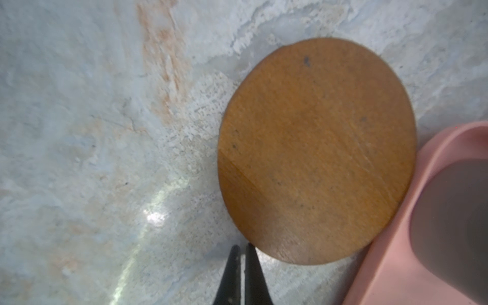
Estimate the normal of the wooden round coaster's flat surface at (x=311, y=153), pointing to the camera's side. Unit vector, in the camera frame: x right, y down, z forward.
x=0.12, y=0.11, z=-0.99
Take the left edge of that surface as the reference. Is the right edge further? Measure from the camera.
Yep
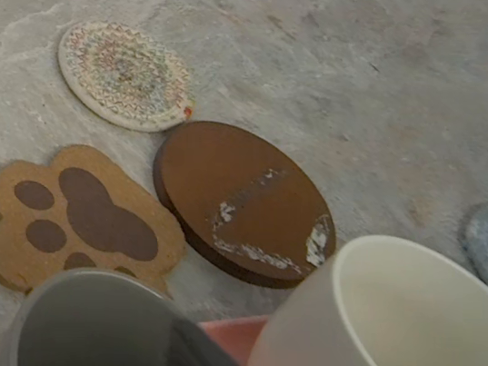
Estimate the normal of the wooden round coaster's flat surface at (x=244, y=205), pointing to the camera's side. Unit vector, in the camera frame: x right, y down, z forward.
x=0.46, y=-0.57, z=-0.68
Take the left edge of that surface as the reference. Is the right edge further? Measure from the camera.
Yep
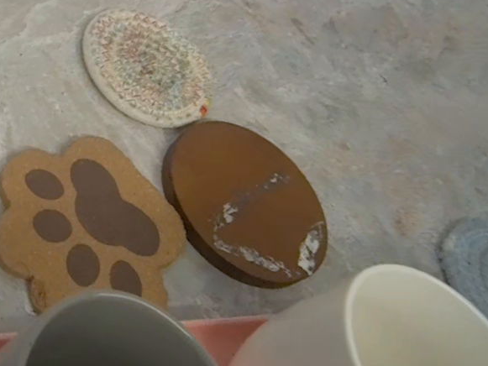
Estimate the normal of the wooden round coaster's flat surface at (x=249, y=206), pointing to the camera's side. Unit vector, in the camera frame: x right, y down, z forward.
x=0.57, y=-0.47, z=-0.68
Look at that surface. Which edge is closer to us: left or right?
The left edge
